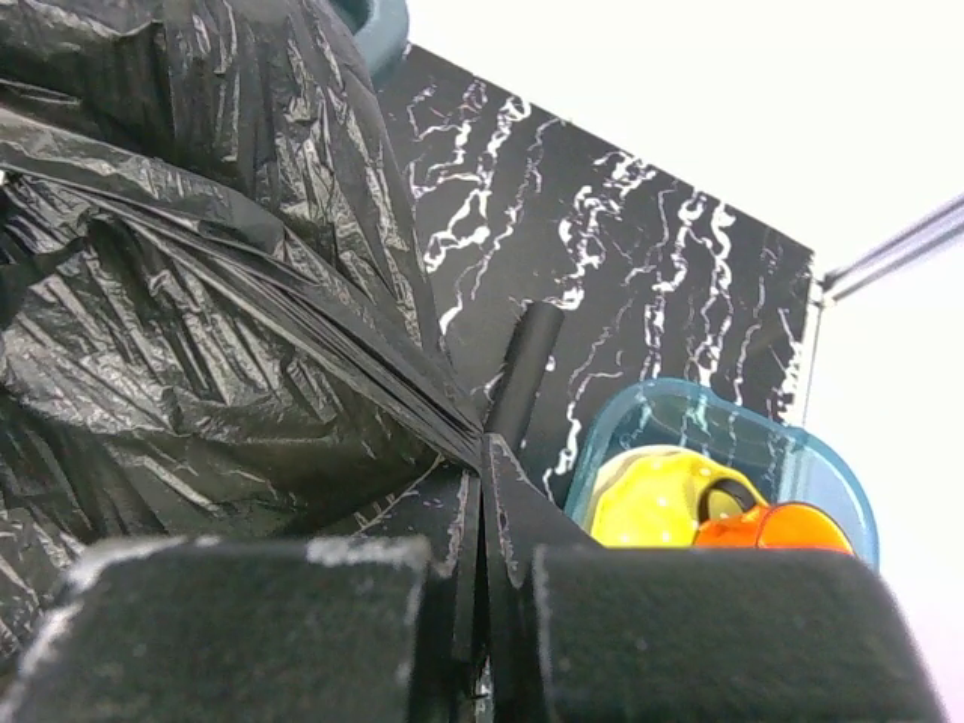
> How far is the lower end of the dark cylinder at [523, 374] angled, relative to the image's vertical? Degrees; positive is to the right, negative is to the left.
-18
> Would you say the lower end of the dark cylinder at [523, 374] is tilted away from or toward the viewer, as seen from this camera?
Toward.
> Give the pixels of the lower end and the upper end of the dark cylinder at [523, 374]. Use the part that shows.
[499, 446] and [546, 302]
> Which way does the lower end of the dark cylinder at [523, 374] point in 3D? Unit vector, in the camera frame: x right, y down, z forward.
(-0.31, 0.85, -0.43)
